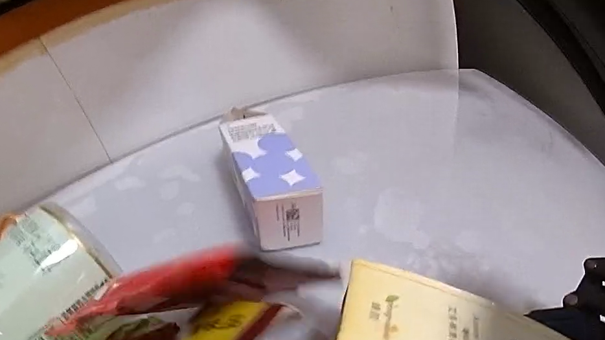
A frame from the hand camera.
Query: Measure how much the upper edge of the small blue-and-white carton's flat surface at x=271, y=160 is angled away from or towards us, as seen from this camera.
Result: 57 deg away from us
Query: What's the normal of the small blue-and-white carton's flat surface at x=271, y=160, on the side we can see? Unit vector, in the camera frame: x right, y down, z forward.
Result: (-0.02, -0.83, -0.55)
